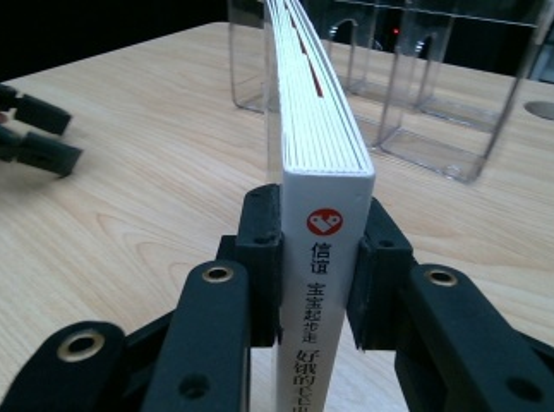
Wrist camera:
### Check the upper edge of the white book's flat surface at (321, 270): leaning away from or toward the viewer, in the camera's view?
toward the viewer

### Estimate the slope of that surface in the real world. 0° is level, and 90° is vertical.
83°

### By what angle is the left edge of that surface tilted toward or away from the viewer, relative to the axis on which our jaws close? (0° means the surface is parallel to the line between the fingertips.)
1° toward the viewer

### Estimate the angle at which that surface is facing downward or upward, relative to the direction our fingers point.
13° downward

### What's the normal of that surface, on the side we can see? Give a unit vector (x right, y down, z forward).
x=0.03, y=0.52, z=-0.85

